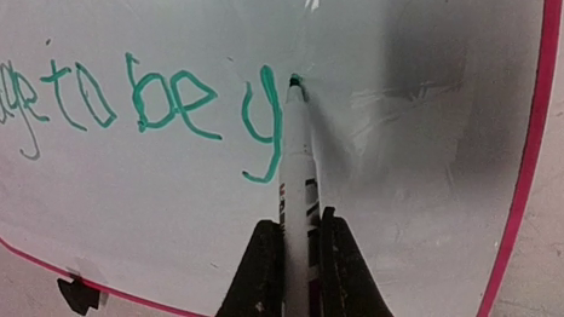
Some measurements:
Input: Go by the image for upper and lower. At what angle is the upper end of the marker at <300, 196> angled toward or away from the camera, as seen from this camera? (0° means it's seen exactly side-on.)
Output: Away from the camera by 52°
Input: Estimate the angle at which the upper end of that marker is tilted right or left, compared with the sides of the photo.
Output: Left by 2°
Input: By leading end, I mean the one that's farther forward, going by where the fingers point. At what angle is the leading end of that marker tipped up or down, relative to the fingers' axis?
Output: Down by 6°
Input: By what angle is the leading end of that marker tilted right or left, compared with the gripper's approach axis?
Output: Left by 1°
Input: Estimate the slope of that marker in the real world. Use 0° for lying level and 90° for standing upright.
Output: 34°
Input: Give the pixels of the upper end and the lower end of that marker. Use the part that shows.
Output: <295, 75> and <304, 316>
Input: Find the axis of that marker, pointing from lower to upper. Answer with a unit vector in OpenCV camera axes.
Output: (0.01, -0.62, 0.78)
